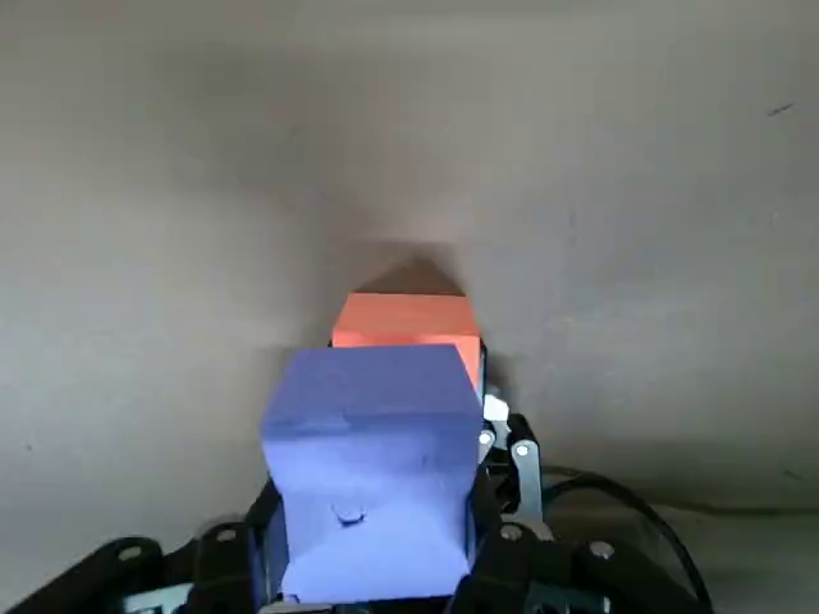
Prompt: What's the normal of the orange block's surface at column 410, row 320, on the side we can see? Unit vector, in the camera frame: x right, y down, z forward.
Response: x=0.05, y=-0.94, z=-0.34

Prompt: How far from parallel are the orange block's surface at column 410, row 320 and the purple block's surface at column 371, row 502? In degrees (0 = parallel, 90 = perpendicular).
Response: 85°

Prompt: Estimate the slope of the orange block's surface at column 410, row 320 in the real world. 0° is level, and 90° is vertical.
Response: 88°

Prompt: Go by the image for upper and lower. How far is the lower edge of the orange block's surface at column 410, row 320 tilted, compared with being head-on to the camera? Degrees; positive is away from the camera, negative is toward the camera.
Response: -68

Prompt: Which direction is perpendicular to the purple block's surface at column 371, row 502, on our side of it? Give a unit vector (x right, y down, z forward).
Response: x=0.06, y=0.27, z=-0.96

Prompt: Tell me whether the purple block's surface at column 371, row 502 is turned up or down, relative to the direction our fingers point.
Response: Down

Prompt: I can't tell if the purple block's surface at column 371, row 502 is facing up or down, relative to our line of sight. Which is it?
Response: Down

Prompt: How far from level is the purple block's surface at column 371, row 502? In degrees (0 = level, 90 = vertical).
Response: 6°

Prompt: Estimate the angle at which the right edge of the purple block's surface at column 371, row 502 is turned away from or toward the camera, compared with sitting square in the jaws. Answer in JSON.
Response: {"direction": "away", "degrees": 4}

